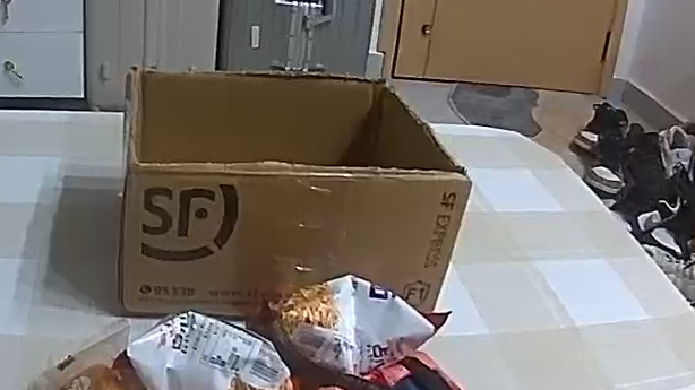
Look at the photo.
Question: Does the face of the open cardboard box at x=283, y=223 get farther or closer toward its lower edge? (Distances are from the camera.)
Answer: farther

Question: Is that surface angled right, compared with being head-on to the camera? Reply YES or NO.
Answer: YES

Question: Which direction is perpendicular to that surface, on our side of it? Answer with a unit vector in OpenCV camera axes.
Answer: (0.22, 0.51, -0.83)

